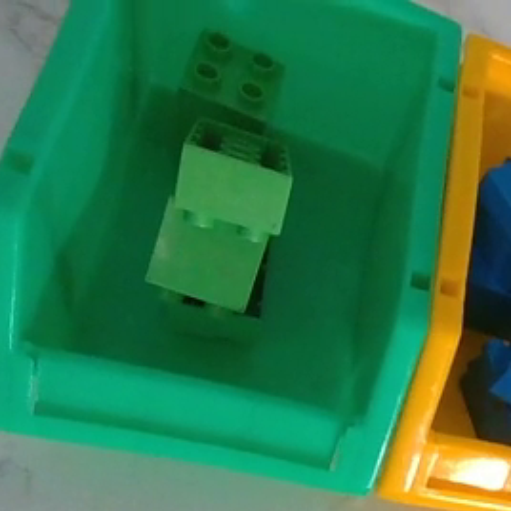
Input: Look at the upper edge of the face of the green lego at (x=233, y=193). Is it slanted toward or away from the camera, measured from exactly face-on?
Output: toward the camera
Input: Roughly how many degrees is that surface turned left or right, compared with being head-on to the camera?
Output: left by 6 degrees
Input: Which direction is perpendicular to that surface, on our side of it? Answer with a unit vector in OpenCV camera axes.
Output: (-0.08, 0.32, -0.94)
